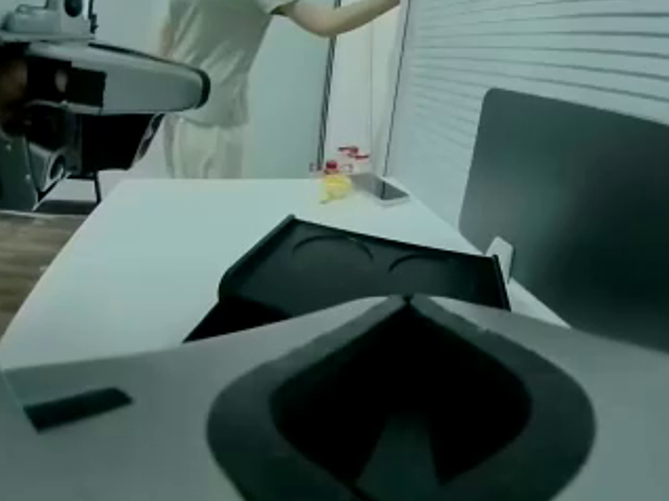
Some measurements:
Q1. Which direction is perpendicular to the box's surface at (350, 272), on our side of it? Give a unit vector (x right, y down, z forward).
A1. (0.05, -0.82, -0.56)

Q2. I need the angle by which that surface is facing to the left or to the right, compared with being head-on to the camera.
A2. 6° to the right.

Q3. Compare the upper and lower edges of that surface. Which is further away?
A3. The upper edge.

